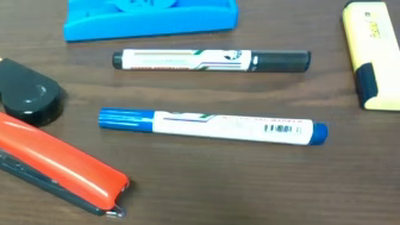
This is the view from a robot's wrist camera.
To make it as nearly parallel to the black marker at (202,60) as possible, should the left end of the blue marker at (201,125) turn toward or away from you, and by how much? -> turn it 2° toward me
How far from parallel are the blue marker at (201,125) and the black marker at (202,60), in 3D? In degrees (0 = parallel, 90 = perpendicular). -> 2°
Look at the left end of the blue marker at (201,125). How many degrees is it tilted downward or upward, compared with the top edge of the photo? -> 4° up
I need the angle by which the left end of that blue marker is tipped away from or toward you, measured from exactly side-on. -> 4° toward
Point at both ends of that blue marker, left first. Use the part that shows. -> (99,117) and (327,135)
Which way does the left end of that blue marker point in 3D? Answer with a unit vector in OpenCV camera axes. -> [-0.99, -0.11, -0.05]
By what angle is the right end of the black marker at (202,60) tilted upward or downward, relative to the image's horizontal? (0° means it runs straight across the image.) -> 1° down
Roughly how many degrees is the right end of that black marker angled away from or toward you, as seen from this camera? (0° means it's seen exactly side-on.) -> 4° away
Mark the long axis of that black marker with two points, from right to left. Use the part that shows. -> (310,61) and (112,59)
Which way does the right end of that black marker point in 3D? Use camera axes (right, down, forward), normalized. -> [0.99, 0.09, 0.08]
